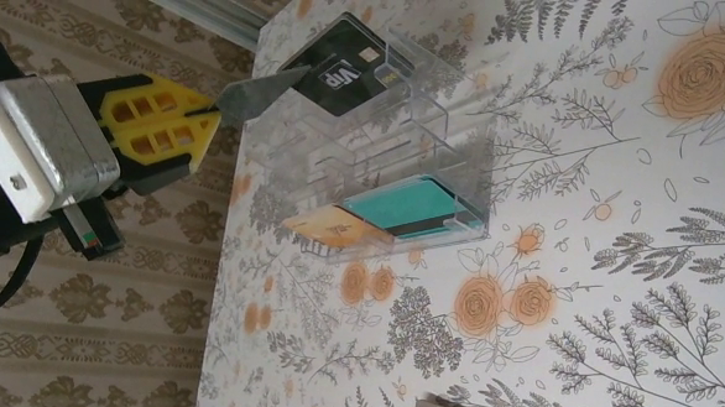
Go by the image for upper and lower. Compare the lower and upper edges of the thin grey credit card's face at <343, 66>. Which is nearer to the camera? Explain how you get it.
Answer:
Normal (right, down, forward): x=-0.26, y=0.87, z=-0.42
Result: The upper edge
